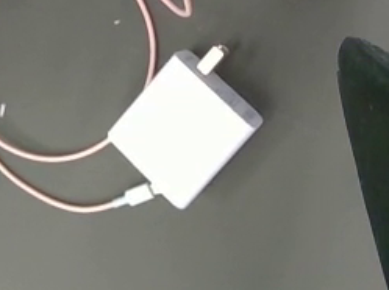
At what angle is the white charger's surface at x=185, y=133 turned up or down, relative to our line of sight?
Down by 11 degrees.
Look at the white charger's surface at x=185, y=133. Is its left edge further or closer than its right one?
Further.
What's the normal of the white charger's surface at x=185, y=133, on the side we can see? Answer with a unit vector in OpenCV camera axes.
(-0.26, 0.20, -0.95)
